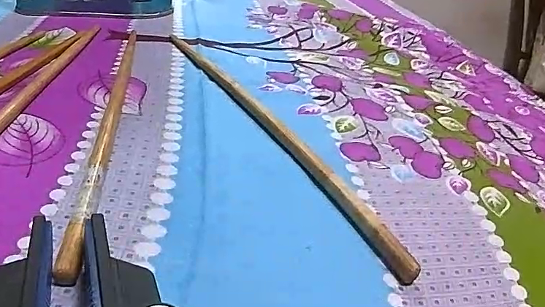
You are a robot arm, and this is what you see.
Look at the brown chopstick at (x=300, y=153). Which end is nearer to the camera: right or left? right
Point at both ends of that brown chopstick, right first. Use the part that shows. (x=416, y=278) and (x=172, y=36)
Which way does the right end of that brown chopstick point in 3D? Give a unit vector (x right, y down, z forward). [0.50, 0.51, -0.70]
